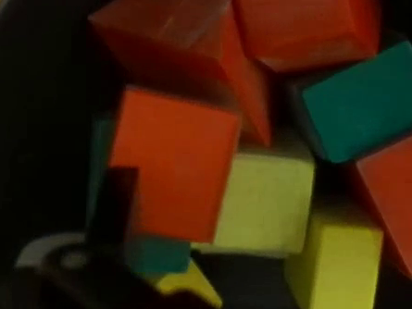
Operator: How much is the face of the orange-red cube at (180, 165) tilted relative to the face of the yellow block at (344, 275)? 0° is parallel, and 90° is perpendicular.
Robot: 12 degrees.
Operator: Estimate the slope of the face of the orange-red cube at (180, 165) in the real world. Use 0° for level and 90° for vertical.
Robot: 8 degrees.
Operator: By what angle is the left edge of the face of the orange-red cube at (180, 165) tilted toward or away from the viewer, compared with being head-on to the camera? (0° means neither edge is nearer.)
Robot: Toward the viewer by 8 degrees.
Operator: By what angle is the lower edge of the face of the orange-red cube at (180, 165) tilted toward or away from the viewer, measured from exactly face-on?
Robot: Away from the viewer by 6 degrees.
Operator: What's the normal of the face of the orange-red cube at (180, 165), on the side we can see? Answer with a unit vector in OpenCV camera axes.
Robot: x=0.17, y=0.09, z=-0.98
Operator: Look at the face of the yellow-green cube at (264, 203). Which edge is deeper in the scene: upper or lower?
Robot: The lower edge.
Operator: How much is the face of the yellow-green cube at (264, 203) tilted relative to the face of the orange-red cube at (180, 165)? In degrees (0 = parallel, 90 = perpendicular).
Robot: 9 degrees.
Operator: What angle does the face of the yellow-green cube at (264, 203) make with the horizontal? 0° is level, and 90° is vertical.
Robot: 4 degrees.
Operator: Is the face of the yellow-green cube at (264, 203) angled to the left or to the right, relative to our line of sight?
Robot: To the right.
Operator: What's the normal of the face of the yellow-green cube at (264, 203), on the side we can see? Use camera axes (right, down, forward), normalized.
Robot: x=0.11, y=0.25, z=-0.96
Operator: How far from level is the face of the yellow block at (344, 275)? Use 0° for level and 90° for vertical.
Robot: 5 degrees.
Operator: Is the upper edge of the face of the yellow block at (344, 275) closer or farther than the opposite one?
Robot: Closer.
